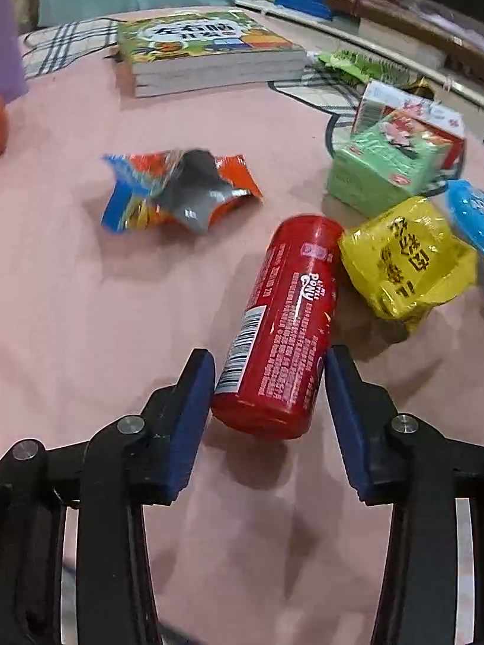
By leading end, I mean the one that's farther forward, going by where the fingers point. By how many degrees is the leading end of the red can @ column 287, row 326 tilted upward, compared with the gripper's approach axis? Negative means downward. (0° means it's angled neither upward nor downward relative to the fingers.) 37
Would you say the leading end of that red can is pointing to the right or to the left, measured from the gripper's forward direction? to the right
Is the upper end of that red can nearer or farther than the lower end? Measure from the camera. farther
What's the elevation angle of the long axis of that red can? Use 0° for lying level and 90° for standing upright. 2°
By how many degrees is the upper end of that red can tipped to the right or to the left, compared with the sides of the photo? 14° to the right
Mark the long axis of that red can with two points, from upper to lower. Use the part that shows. column 313, row 213 and column 257, row 437
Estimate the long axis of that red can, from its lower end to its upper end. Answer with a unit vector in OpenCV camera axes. (0.28, -0.85, 0.46)
